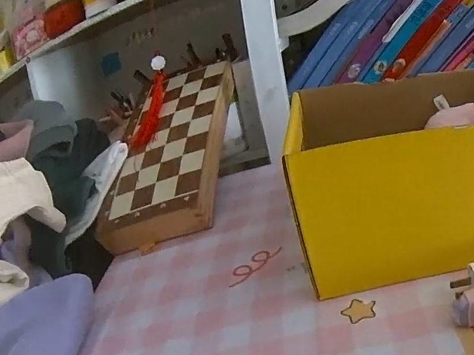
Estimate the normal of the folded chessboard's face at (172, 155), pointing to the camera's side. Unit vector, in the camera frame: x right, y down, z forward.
[-0.34, -0.64, -0.69]
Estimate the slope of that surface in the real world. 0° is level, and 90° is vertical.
25 deg
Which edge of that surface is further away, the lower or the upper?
upper
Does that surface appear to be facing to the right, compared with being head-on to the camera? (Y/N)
N
